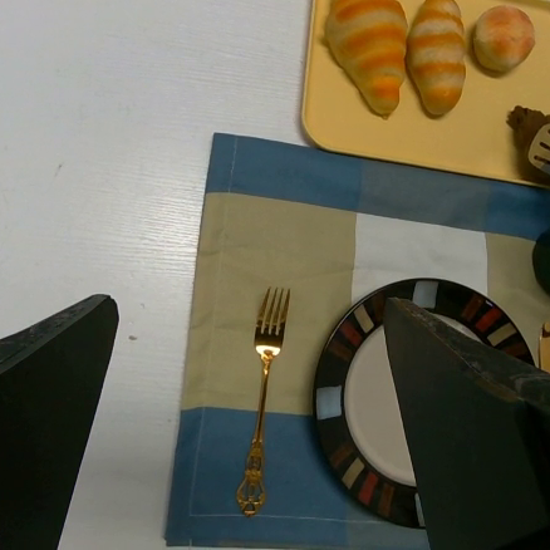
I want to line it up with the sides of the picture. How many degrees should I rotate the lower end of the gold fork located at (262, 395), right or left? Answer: turn it right by 6 degrees
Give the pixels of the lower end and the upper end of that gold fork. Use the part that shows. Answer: (249, 516) and (274, 287)
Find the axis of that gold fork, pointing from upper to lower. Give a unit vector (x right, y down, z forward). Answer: [-0.11, 0.99, -0.09]
